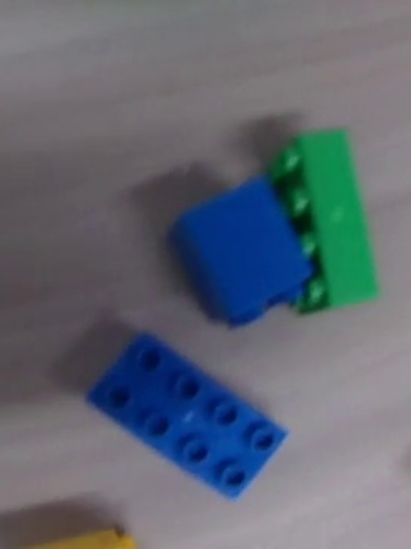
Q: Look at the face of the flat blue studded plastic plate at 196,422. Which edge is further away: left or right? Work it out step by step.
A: Normal (right, down, forward): [0.23, -0.14, -0.96]
Result: the right edge
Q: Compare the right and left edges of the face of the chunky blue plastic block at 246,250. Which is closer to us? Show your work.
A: Normal (right, down, forward): [0.19, -0.13, -0.97]
Result: the left edge
